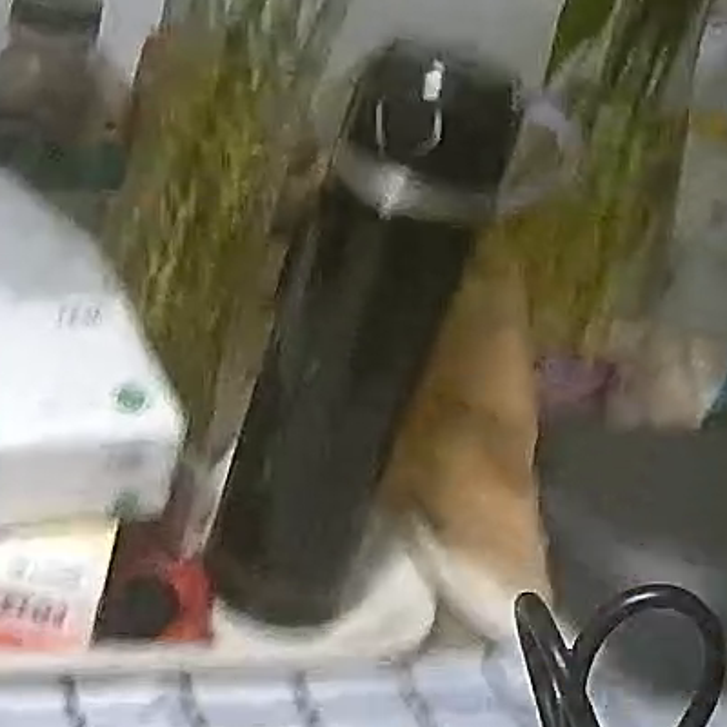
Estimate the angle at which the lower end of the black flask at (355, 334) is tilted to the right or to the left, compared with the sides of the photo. To the left by 21 deg.
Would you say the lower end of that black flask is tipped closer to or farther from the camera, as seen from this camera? Farther from the camera.
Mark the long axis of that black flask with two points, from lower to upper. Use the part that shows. (253, 617) and (466, 54)
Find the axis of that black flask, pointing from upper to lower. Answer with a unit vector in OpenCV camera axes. x=-0.32, y=0.86, z=0.41
